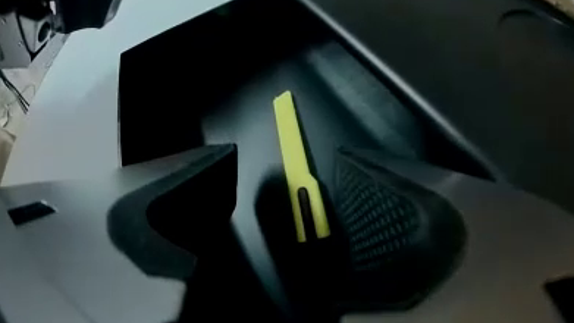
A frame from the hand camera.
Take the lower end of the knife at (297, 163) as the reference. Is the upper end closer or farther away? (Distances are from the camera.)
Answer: Farther away
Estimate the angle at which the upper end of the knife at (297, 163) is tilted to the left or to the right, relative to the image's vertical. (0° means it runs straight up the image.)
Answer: Left by 15°
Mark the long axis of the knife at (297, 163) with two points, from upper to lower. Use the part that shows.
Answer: (279, 93) and (318, 239)
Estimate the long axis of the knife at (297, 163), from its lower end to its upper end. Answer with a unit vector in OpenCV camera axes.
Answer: x=-0.22, y=-0.93, z=0.30
